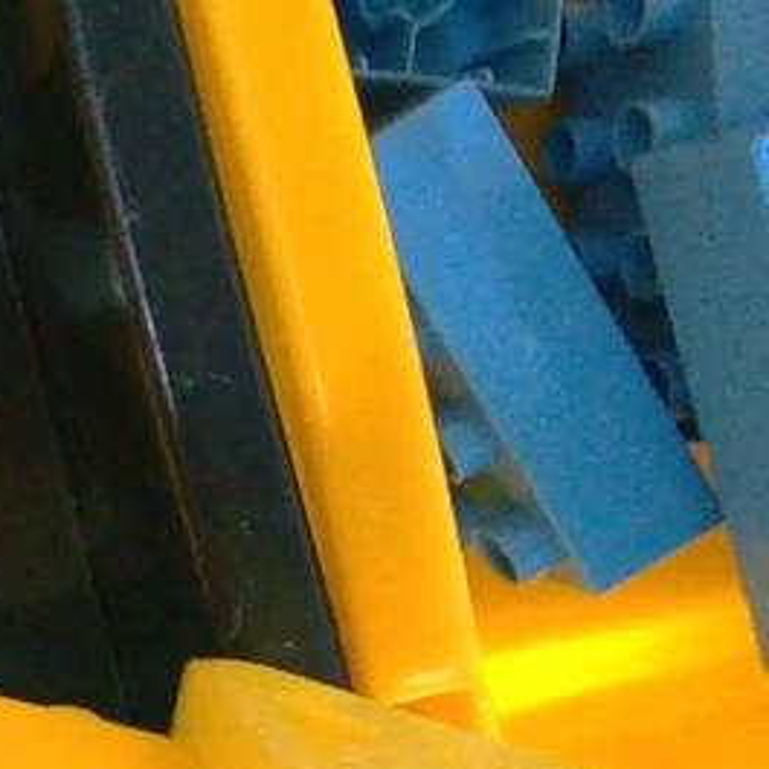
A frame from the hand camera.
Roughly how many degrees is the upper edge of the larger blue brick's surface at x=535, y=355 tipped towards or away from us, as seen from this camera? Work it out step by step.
Normal (right, down, forward): x=0.37, y=0.08, z=-0.93
Result: Towards by 4°
